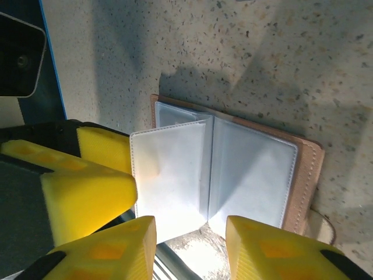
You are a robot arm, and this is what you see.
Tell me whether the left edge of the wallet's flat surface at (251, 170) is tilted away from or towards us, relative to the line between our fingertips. Away
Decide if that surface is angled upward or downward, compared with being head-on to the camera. Down
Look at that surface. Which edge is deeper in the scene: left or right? Left
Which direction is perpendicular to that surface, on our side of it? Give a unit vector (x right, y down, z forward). [-0.76, 0.22, -0.61]
